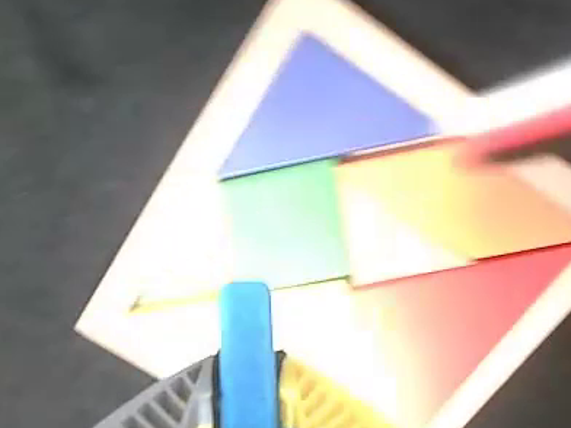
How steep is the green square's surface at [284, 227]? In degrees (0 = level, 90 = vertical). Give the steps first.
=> Normal (right, down, forward): [-0.06, 0.24, -0.97]
Up: [-0.04, 0.27, -0.96]
Result: 2°
